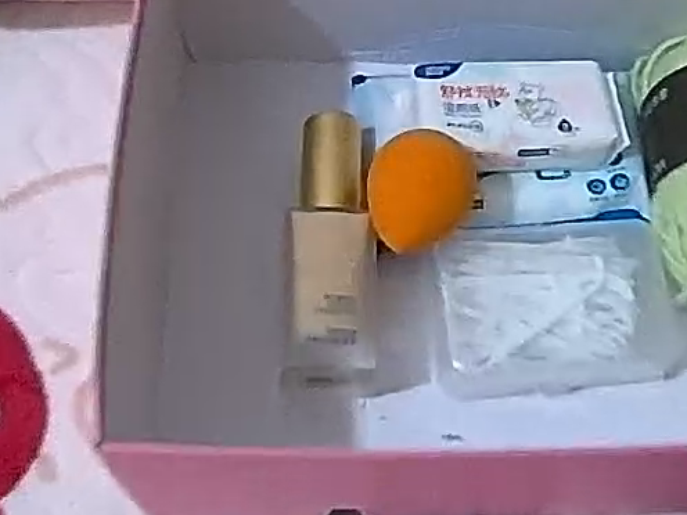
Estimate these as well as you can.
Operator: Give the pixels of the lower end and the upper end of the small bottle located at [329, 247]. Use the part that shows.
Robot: [332, 383] and [329, 111]
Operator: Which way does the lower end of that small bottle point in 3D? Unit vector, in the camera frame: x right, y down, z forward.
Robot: (0.02, 0.87, -0.49)
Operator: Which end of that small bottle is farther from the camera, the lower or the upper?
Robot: Upper
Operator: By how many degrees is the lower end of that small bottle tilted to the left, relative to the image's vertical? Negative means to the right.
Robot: -1
